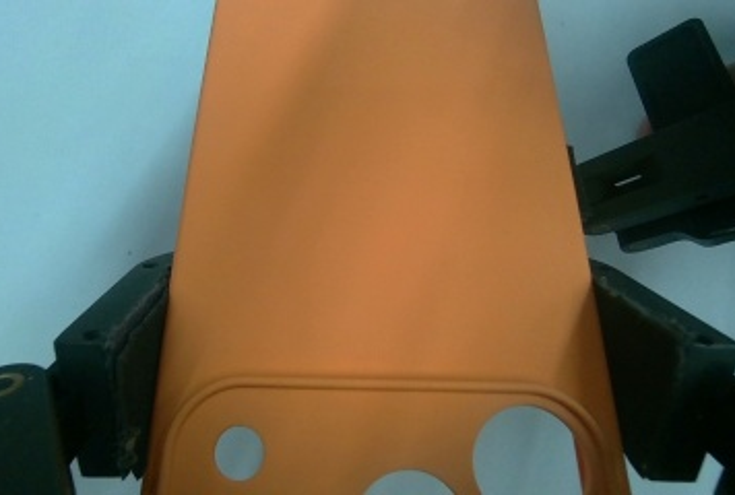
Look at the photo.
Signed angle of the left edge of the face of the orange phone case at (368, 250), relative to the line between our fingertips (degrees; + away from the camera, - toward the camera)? -1
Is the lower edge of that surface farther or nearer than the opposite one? nearer
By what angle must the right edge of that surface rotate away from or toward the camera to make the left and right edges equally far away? turn it toward the camera by 6 degrees
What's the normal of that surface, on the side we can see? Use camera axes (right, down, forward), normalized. x=0.10, y=-0.31, z=-0.94
